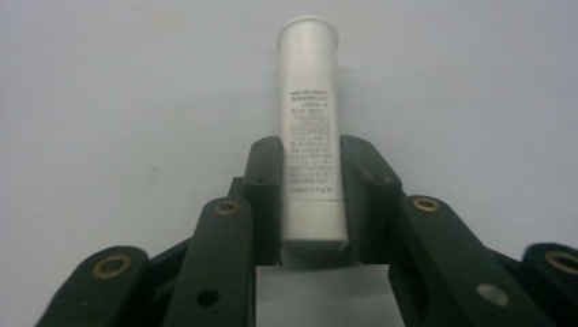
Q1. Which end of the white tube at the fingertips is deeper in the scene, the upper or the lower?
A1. Upper

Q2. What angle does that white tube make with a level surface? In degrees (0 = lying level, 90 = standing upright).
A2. 11°

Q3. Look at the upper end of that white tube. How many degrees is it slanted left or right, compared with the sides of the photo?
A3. 3° left

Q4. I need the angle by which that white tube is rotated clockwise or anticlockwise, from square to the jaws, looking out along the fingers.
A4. 2° anticlockwise

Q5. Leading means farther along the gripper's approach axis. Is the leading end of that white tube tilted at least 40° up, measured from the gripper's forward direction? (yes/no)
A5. Yes

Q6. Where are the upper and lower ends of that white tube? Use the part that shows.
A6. (305, 16) and (316, 253)

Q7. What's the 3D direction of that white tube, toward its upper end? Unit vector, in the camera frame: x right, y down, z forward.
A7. [-0.02, -0.95, 0.30]

